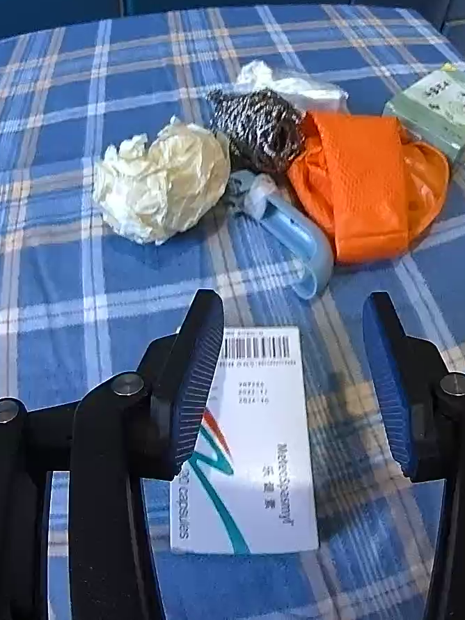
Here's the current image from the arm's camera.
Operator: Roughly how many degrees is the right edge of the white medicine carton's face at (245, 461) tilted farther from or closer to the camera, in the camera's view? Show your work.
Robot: Normal (right, down, forward): [-0.04, -0.47, -0.88]
Result: 1° closer to the camera
